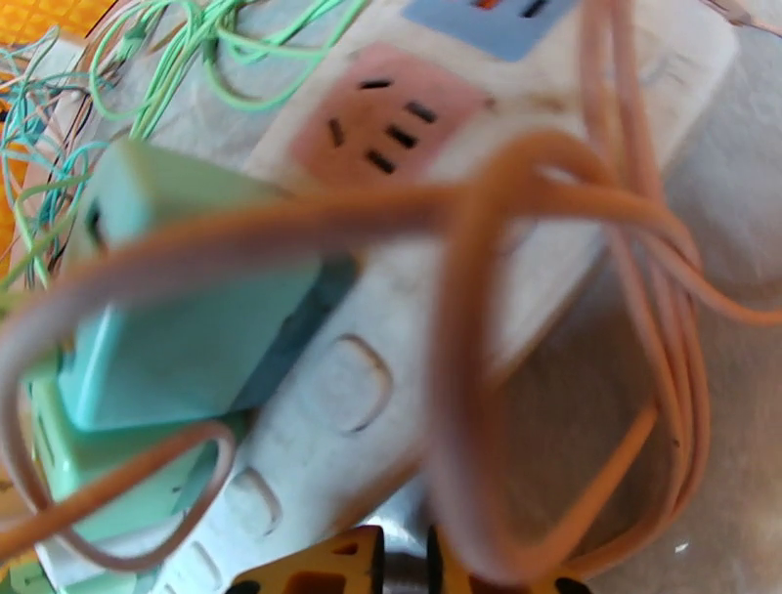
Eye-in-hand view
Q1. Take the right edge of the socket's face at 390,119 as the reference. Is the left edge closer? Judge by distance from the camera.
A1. no

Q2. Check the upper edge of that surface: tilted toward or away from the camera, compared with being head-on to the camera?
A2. away

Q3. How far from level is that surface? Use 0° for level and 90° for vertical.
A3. 6 deg

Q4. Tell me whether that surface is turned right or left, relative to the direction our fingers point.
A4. left

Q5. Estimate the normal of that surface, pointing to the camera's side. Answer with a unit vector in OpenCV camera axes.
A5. x=-0.34, y=-0.11, z=-0.94

